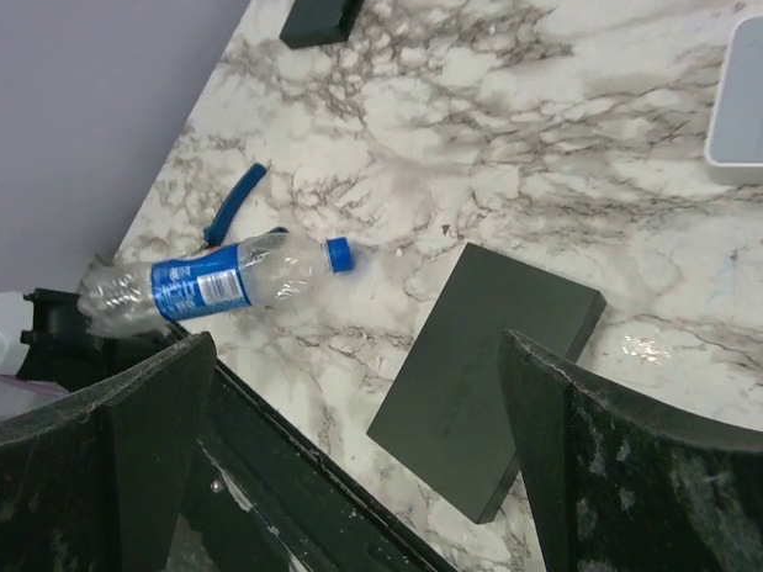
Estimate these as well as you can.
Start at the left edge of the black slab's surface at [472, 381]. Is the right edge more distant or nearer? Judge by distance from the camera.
Nearer.
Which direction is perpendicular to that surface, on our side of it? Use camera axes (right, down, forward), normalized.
x=-0.54, y=-0.29, z=-0.79
